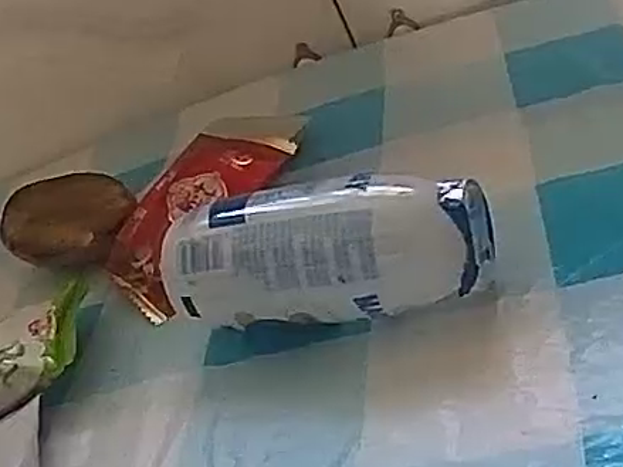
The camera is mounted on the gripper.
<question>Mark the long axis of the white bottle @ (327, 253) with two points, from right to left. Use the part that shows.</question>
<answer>(492, 236) and (163, 274)</answer>
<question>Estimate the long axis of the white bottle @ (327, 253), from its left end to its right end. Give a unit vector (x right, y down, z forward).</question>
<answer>(0.91, -0.12, -0.39)</answer>
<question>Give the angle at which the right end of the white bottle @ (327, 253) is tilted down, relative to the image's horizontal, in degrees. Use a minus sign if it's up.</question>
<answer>-7</answer>
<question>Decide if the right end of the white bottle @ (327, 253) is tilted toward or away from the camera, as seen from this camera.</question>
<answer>Toward</answer>
